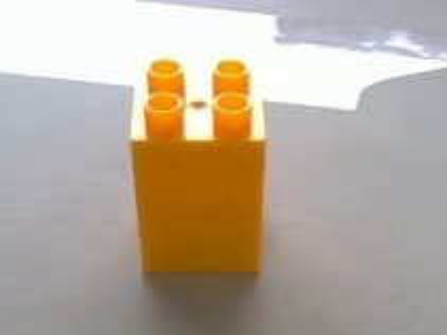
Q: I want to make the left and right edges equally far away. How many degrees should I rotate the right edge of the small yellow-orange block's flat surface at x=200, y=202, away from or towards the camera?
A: Turn it away from the camera by 5°.
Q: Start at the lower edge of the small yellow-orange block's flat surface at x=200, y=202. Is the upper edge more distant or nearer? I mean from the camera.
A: Nearer.
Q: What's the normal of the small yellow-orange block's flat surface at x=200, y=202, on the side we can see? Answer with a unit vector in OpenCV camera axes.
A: (-0.06, 0.49, -0.87)
